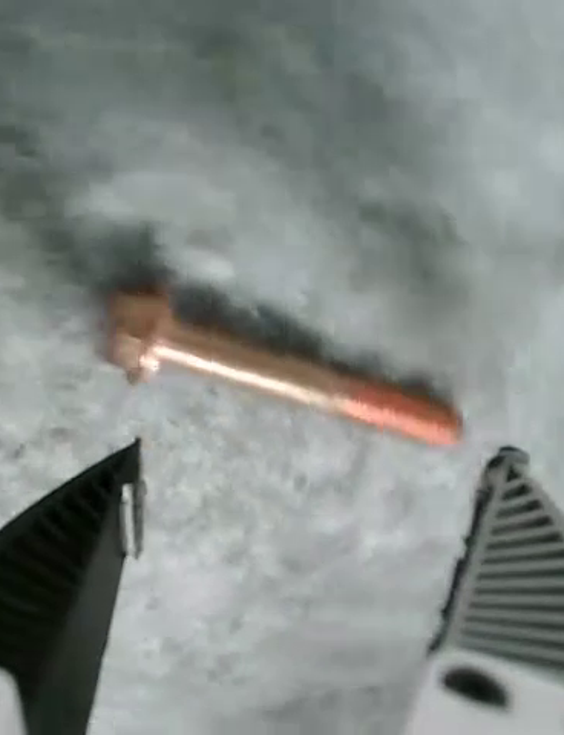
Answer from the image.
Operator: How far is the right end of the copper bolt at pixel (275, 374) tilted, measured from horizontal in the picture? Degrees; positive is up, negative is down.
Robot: -17
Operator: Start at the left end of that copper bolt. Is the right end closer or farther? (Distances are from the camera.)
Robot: Farther
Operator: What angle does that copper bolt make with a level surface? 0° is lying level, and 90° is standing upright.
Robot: 3°
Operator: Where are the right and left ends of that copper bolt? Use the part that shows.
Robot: (461, 430) and (105, 322)
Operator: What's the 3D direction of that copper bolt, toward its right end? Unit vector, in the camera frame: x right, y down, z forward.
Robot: x=0.91, y=0.28, z=0.32
